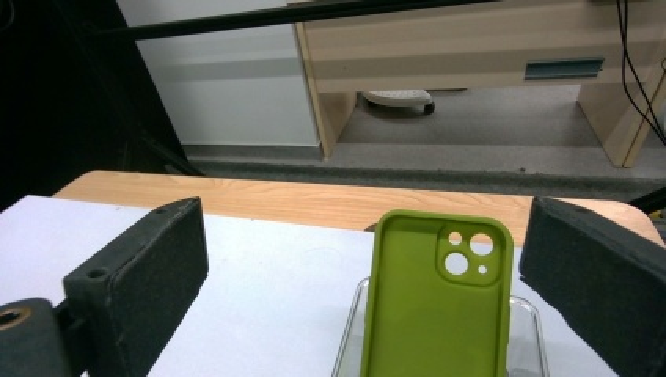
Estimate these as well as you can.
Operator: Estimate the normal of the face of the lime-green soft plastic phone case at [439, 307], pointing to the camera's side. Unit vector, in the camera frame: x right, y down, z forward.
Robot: [-0.27, -0.22, -0.94]
